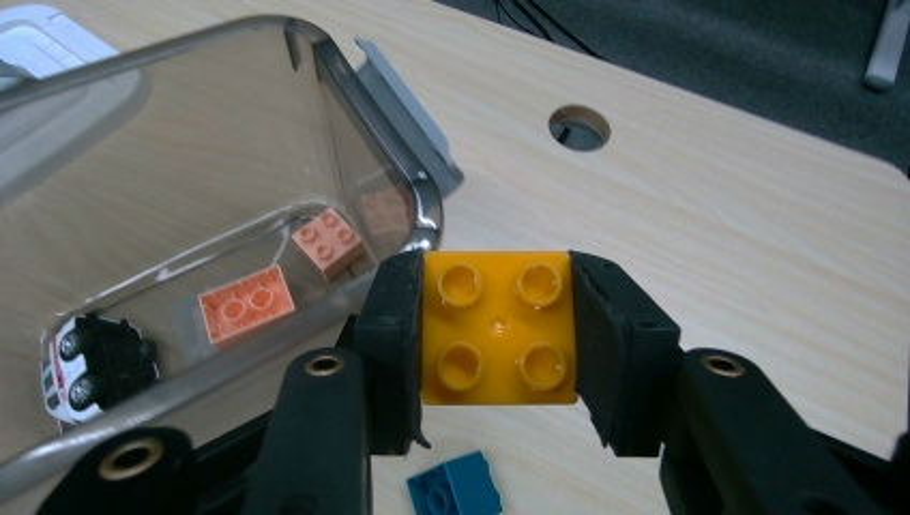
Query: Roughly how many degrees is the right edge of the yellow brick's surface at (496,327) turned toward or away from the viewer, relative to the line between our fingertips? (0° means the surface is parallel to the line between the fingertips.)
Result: toward the viewer by 2°
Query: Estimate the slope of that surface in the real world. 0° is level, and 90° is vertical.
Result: 16°
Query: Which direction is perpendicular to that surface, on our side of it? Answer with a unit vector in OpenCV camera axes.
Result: x=-0.02, y=-0.21, z=-0.98
